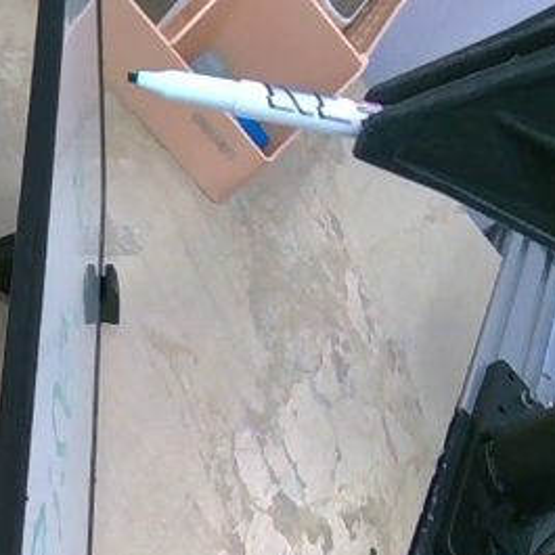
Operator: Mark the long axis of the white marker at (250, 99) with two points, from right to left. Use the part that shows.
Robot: (376, 123) and (128, 76)
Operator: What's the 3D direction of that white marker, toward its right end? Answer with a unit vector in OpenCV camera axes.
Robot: x=0.97, y=0.22, z=0.11
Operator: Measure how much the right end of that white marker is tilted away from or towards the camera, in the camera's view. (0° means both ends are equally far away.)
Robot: 2° away from the camera
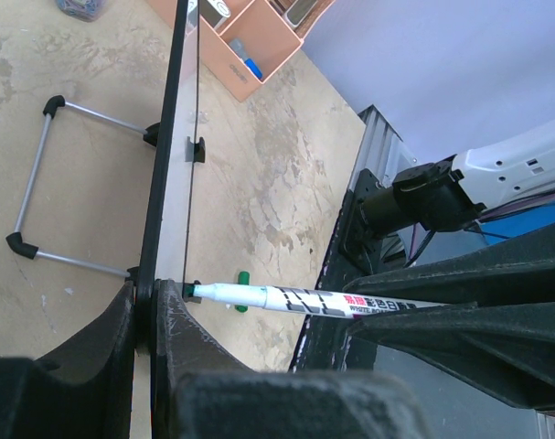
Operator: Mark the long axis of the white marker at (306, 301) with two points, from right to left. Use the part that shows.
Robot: (443, 311) and (191, 292)
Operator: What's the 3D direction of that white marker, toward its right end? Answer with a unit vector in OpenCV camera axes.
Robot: x=0.97, y=0.08, z=0.23
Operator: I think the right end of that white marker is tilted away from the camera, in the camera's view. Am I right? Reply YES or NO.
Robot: YES
